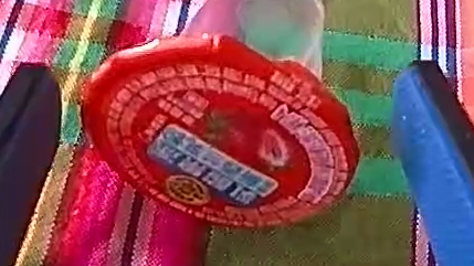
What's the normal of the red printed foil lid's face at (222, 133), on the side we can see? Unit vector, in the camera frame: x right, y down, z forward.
x=-0.23, y=0.72, z=-0.66
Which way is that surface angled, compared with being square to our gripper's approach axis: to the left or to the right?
to the left
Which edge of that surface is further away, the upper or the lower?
the lower edge
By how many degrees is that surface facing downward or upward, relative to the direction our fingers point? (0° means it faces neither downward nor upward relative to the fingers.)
downward by 13°
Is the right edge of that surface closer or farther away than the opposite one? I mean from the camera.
closer
